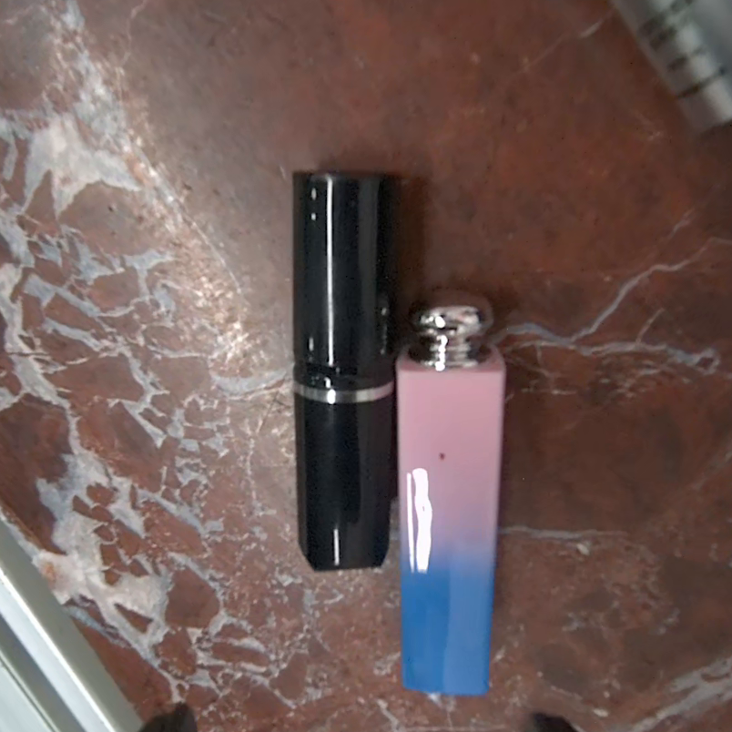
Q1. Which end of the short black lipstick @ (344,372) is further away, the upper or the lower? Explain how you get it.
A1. Ends: lower (344,570); upper (345,170)
Axis, upper to lower (right, down, forward): x=-0.01, y=0.96, z=0.26
Result: lower

